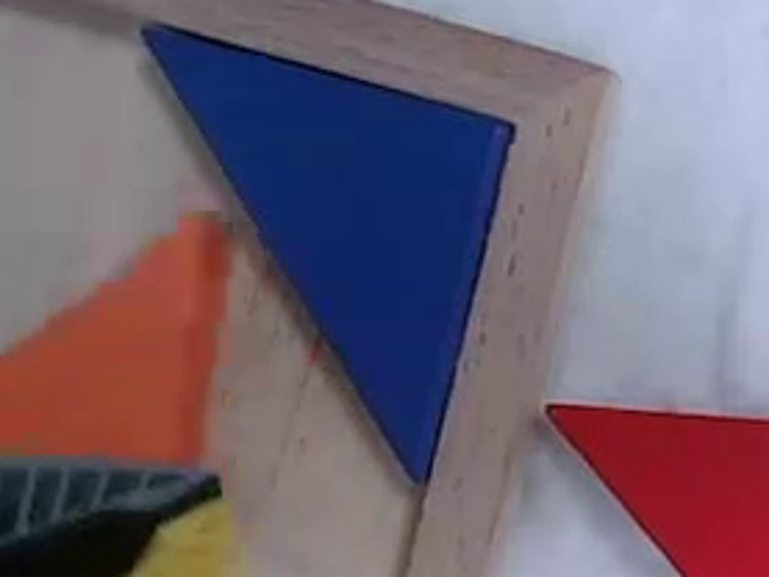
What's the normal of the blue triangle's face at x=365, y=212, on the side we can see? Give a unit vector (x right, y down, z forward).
(-0.36, -0.05, -0.93)

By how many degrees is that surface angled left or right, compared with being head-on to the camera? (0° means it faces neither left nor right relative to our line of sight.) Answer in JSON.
{"direction": "left", "degrees": 22}

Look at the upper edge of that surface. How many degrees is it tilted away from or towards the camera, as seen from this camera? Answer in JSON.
{"direction": "away", "degrees": 6}

